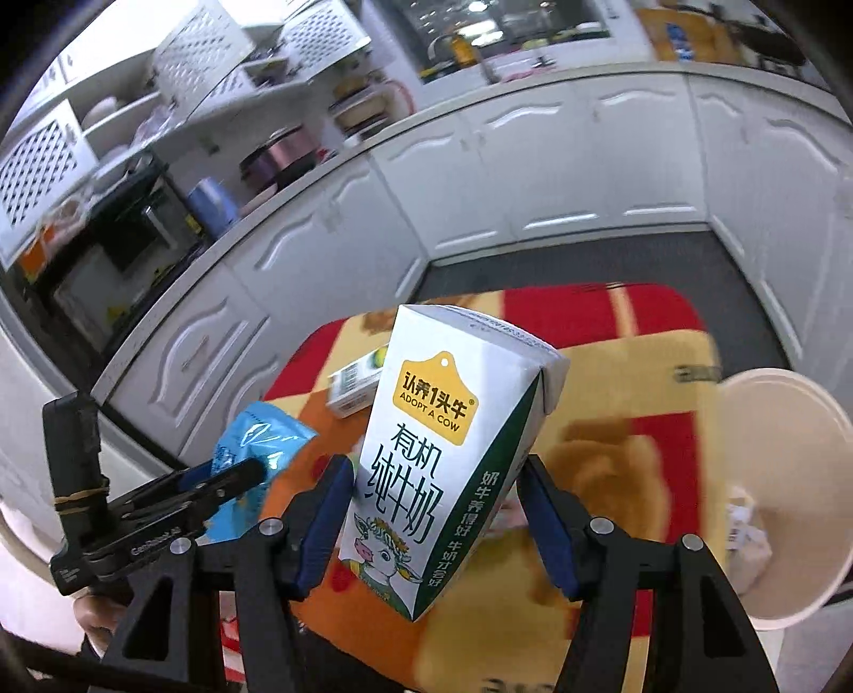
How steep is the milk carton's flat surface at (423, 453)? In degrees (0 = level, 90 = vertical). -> 41 deg.
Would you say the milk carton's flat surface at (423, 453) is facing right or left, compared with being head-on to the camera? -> Left.
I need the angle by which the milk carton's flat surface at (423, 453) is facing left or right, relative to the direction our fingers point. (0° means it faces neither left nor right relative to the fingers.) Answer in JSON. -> {"direction": "left", "degrees": 36}
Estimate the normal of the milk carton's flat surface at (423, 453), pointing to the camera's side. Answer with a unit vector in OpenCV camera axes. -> (-0.58, -0.05, -0.81)
